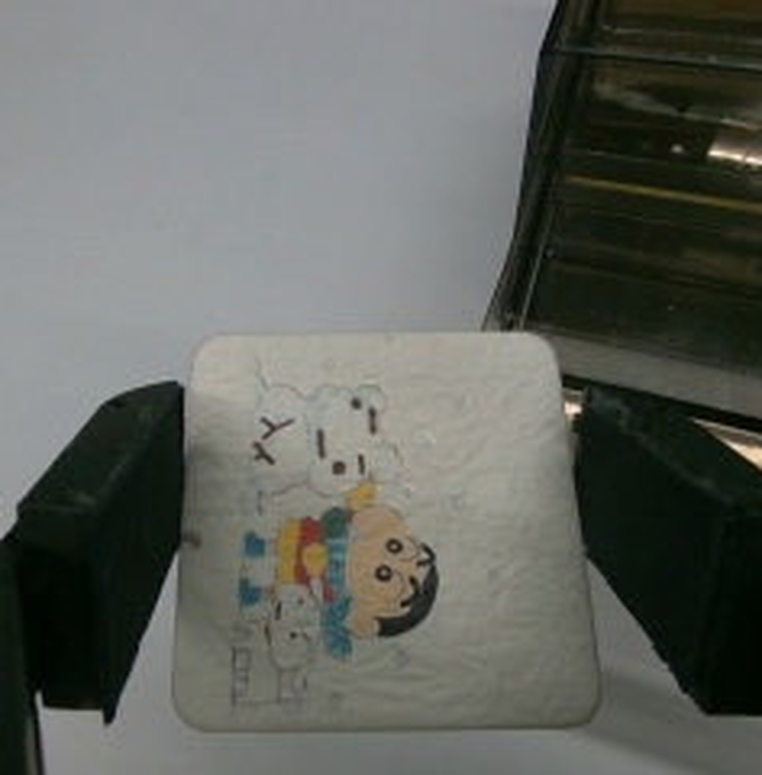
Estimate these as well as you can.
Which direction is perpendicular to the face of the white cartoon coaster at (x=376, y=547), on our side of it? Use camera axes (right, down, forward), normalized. x=0.05, y=-0.36, z=-0.93
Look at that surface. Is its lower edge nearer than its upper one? Yes
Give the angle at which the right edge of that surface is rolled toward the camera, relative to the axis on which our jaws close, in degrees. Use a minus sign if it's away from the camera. 2
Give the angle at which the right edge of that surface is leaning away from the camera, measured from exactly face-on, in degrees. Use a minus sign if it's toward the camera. 3
